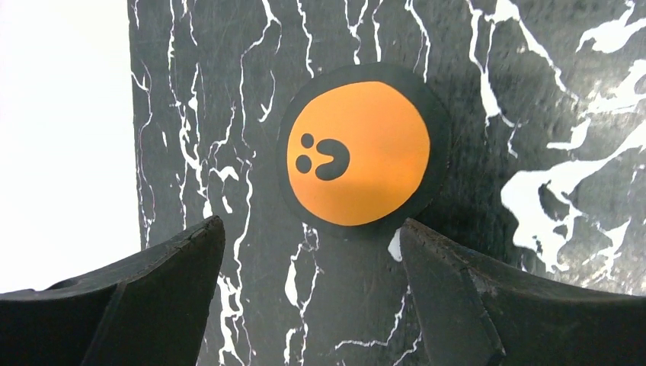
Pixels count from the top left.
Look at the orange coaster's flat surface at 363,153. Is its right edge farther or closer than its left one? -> Closer.
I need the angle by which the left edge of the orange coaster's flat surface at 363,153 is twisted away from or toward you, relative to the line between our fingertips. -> 30° away from me.
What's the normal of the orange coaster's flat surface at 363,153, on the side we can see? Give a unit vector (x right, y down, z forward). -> x=-0.49, y=0.16, z=-0.86
